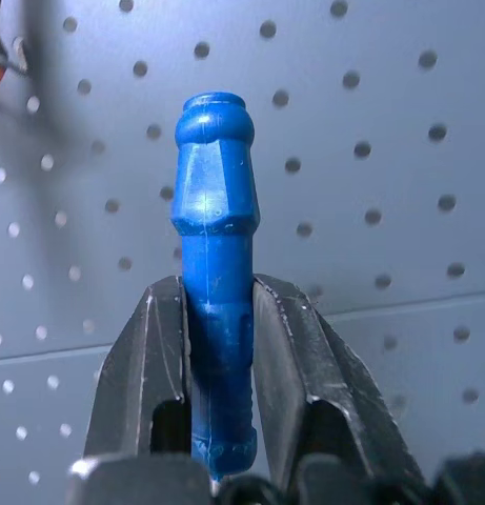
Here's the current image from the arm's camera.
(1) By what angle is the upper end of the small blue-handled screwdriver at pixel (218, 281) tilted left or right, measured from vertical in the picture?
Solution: 2° left
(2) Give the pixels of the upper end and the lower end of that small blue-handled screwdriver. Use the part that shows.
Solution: (212, 92) and (224, 480)
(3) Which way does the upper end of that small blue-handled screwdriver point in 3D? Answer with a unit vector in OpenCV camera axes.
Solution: (-0.03, -1.00, -0.02)
